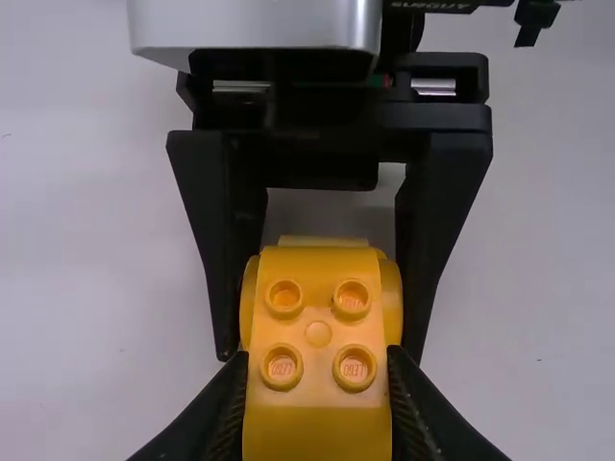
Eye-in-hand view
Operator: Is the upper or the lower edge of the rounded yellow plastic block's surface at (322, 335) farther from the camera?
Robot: Upper.
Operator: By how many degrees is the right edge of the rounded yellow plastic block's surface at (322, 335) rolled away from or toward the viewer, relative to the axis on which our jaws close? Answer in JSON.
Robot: {"direction": "none", "degrees": 0}
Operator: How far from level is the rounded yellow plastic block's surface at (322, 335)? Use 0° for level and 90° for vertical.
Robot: 1 degree.
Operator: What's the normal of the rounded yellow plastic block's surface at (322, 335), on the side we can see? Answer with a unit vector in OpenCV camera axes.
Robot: (-0.02, -0.55, -0.84)
